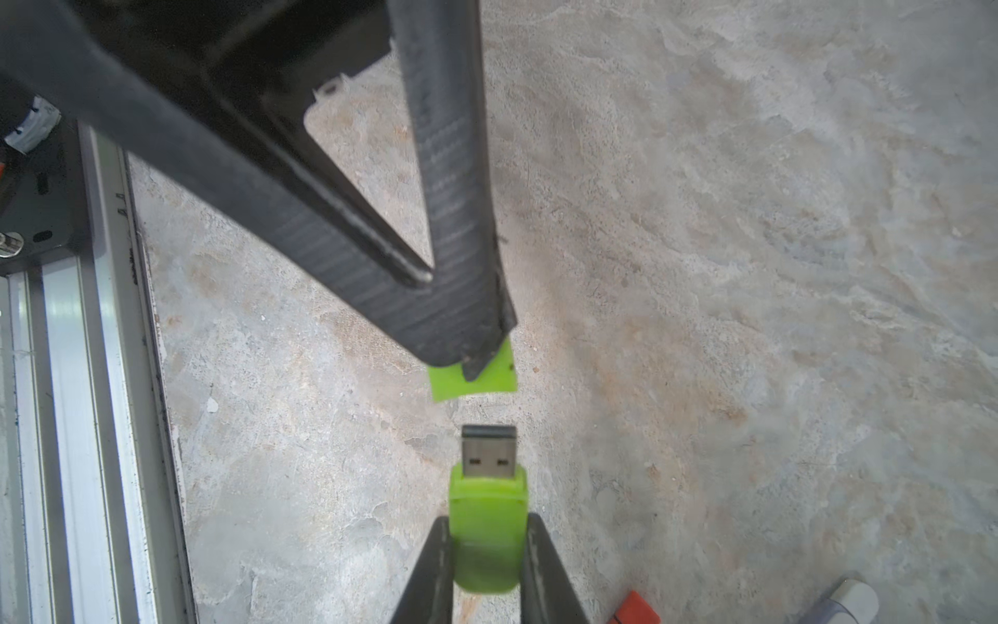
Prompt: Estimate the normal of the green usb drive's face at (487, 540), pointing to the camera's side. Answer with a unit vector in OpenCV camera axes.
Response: [0.01, 0.15, -0.99]

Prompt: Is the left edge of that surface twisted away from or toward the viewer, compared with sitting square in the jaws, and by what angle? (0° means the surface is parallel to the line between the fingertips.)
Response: 1 degree away

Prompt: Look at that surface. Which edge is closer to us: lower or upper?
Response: Upper

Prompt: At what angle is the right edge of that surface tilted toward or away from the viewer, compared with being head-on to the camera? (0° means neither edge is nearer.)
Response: 2 degrees toward

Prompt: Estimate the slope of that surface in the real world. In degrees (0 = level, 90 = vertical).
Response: 26 degrees

